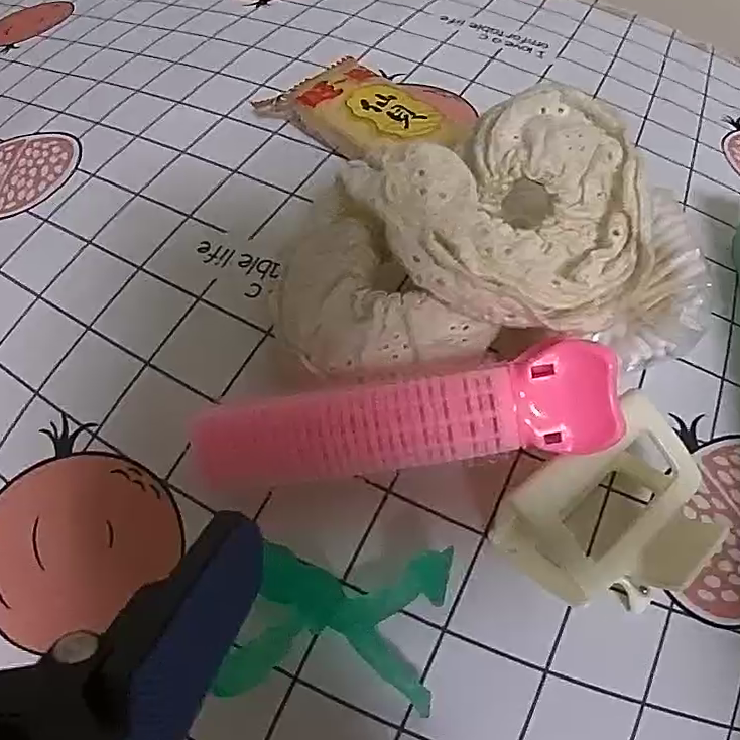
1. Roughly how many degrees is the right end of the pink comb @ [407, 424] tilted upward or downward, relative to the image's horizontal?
upward by 9°
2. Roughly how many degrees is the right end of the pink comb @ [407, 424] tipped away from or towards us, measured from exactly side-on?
towards us by 7°
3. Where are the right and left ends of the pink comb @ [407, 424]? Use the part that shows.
[621, 388] and [193, 453]
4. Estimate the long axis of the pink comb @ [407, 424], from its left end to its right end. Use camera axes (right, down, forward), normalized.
(0.98, -0.15, -0.16)
